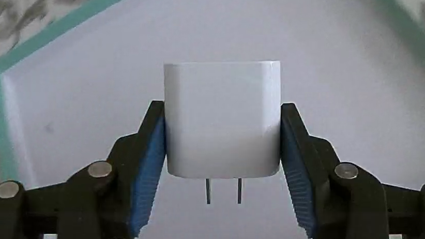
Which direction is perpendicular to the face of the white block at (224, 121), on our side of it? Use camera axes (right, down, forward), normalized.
(0.02, 0.16, -0.99)
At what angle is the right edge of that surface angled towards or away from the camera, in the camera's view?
Away by 3 deg.
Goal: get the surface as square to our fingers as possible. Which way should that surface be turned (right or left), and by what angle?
Turn it left by 2 deg.
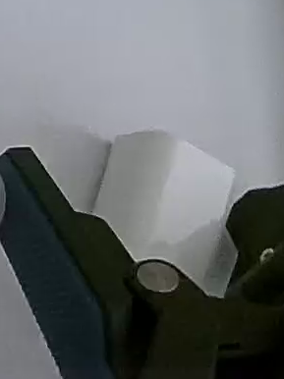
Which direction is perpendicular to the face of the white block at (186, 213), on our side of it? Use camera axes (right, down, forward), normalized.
(0.70, 0.02, -0.71)
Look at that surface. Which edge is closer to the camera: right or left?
Left.
